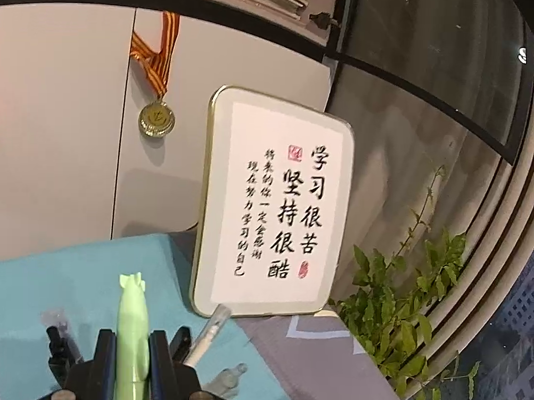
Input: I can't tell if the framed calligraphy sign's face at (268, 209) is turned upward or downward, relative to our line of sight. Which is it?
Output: down
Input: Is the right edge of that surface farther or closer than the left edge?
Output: farther
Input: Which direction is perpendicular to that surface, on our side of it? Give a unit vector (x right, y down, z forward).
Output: [0.50, 0.11, -0.86]
